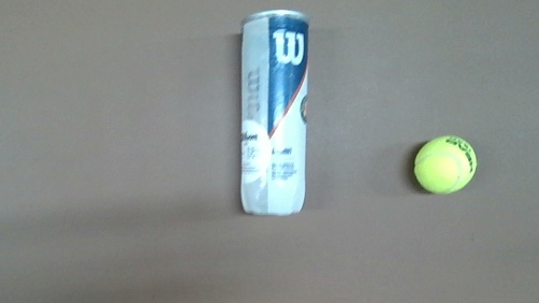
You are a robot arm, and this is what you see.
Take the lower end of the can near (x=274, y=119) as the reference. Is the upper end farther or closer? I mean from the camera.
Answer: Farther.
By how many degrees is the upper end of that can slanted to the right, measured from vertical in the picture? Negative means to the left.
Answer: 1
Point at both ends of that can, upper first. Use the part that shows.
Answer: (x=277, y=10) and (x=272, y=214)
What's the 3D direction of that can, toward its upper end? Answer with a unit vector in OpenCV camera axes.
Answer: [0.02, -1.00, 0.08]
